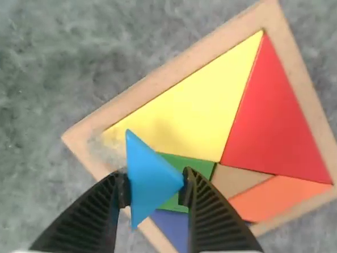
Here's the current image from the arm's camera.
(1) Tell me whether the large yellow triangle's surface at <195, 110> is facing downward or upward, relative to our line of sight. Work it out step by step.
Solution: Normal (right, down, forward): (0.07, 0.34, -0.94)
Result: Downward
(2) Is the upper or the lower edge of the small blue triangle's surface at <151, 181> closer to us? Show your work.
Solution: Normal (right, down, forward): (-0.06, 0.29, -0.96)
Result: The upper edge
